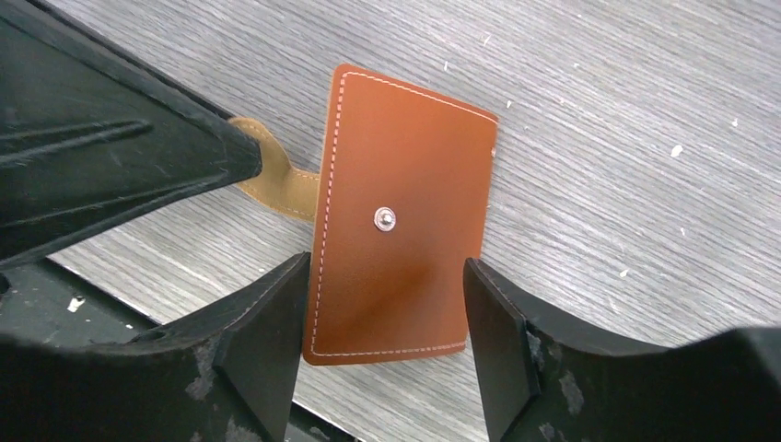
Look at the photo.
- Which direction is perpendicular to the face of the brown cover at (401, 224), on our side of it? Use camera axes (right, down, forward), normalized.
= (0.52, 0.07, -0.85)
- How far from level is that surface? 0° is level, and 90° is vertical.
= 35°
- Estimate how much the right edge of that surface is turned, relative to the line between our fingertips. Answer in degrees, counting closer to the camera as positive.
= -32
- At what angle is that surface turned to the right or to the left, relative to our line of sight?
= 33° to the right
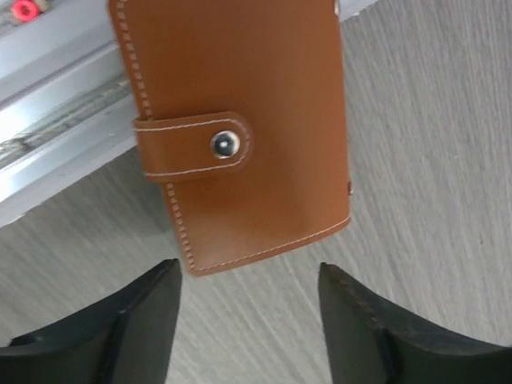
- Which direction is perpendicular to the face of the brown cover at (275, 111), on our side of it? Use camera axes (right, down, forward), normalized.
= (0.35, 0.31, -0.89)
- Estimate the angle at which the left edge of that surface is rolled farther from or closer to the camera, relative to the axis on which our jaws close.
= 20° closer to the camera
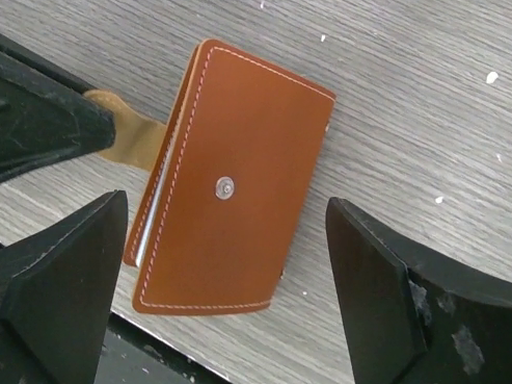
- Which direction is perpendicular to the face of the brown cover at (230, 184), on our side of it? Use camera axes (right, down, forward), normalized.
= (0.62, 0.23, -0.75)
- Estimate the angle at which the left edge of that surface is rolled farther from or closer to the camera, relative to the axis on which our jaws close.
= 35° closer to the camera
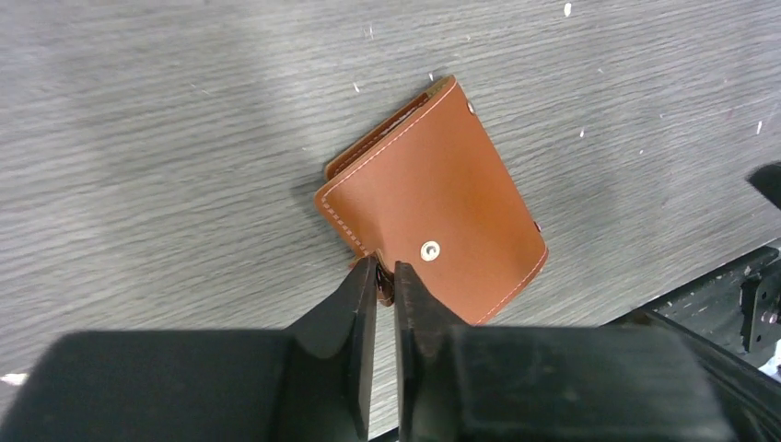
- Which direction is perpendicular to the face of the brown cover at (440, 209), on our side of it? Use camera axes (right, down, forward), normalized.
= (0.36, 0.20, -0.91)
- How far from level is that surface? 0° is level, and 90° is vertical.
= 2°
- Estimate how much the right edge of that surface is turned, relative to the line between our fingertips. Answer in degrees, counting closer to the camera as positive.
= -21
